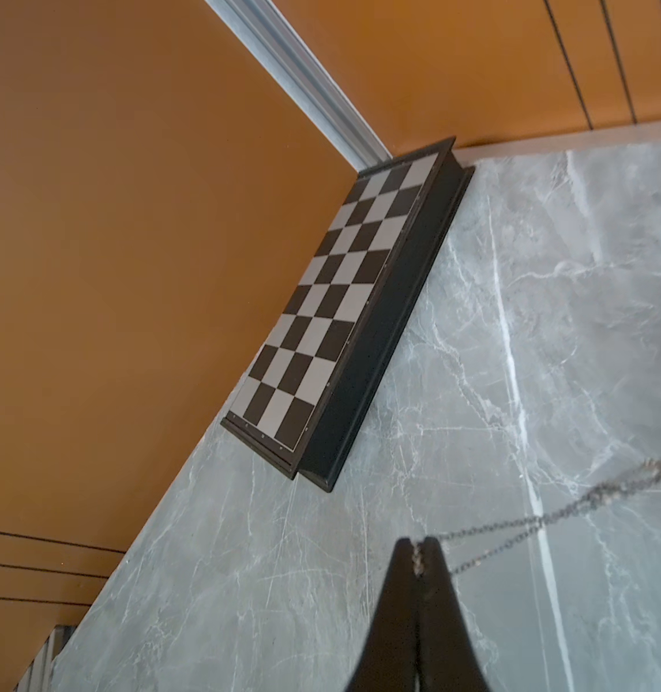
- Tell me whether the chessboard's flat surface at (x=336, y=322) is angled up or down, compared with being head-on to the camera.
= up
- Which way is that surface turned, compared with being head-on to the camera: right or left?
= left
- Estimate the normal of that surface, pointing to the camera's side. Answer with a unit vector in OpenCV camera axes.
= [-0.73, -0.47, -0.50]
